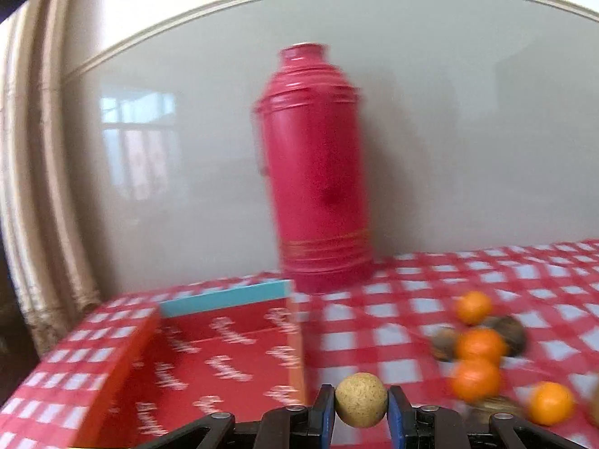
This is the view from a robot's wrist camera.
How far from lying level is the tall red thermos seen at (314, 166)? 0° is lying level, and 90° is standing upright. 89°
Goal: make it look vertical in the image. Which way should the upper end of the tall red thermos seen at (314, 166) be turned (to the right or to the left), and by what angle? Turn it to the right by 7°
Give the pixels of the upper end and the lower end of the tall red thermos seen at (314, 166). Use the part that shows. (301, 43) and (330, 292)
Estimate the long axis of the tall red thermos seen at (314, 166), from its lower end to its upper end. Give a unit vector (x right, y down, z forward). (-0.15, -0.96, -0.22)
